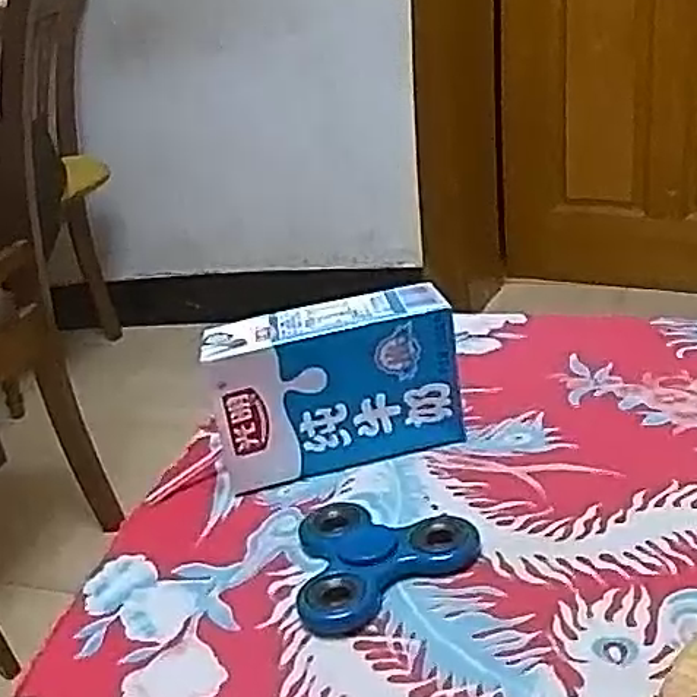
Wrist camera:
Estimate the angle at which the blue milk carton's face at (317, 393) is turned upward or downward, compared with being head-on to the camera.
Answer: 23 deg downward.
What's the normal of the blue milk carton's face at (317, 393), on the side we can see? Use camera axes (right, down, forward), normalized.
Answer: x=0.13, y=0.35, z=-0.93
